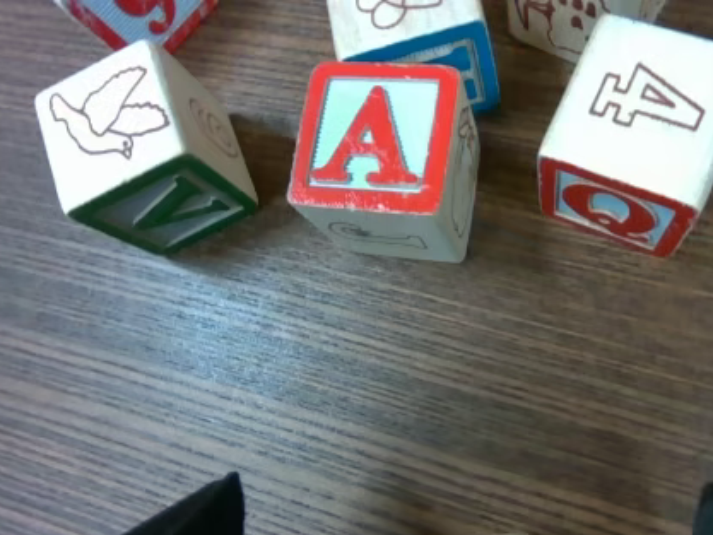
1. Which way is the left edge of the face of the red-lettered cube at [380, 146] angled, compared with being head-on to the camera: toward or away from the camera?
Away from the camera
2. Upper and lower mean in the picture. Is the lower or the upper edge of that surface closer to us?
The lower edge
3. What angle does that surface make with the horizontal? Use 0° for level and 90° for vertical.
2°
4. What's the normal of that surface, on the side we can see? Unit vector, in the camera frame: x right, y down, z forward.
x=-0.31, y=-0.26, z=-0.91
